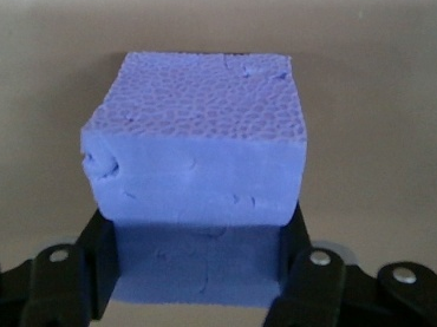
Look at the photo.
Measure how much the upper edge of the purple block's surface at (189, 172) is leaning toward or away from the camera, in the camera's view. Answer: toward by 38°
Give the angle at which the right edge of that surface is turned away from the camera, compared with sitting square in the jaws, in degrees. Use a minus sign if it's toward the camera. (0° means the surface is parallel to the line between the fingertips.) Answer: -1
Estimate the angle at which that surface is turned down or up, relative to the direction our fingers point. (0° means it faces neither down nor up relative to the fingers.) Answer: down by 19°
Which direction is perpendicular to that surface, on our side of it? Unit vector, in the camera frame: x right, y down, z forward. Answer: [-0.04, 0.60, -0.80]
